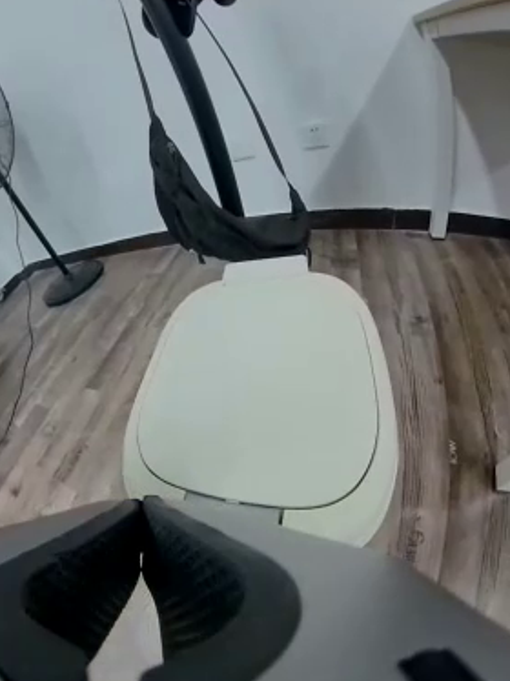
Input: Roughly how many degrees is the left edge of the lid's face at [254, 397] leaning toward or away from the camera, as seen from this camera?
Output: Away by 4 degrees.
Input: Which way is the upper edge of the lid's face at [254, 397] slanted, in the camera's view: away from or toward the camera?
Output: Away.
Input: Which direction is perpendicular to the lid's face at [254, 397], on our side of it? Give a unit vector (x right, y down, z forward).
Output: x=-0.09, y=-0.66, z=-0.74
